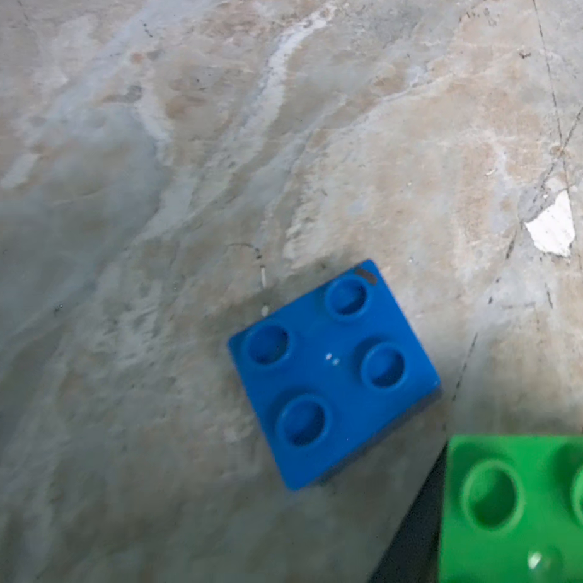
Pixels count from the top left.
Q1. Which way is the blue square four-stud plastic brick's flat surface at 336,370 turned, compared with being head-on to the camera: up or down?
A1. up

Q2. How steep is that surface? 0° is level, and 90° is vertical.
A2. 1 deg

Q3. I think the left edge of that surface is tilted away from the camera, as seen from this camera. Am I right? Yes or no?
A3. yes

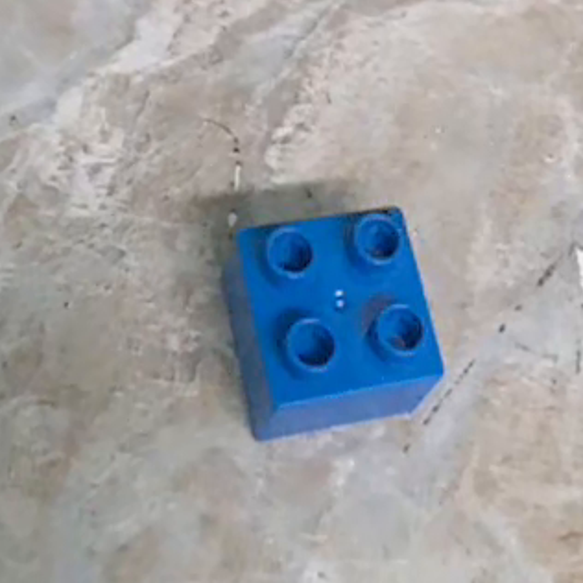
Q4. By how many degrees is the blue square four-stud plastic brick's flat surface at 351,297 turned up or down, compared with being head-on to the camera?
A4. 19 deg up

